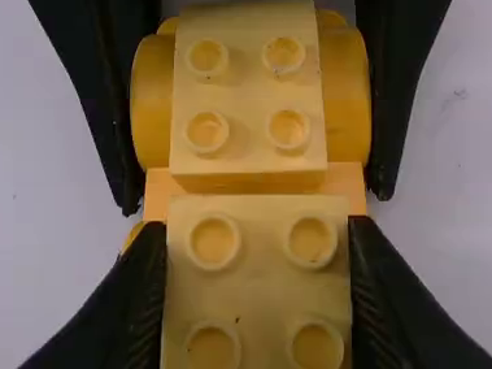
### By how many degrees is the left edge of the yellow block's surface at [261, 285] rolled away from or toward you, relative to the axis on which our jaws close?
Toward me by 1°

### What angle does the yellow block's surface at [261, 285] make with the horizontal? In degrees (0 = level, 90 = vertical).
6°

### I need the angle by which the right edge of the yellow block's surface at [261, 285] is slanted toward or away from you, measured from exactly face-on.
0°

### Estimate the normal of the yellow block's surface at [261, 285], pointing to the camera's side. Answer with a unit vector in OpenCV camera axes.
[-0.03, -0.11, -0.99]

